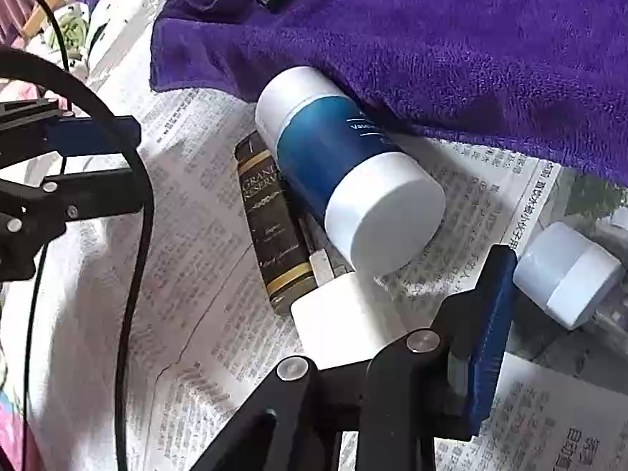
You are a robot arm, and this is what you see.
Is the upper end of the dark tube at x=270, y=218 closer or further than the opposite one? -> Further
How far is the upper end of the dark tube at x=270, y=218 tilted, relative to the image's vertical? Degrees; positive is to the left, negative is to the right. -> 17
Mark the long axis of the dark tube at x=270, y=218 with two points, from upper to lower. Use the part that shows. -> x=246, y=123 and x=304, y=310
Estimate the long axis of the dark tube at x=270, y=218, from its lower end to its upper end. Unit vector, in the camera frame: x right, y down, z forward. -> [-0.31, -0.76, 0.57]
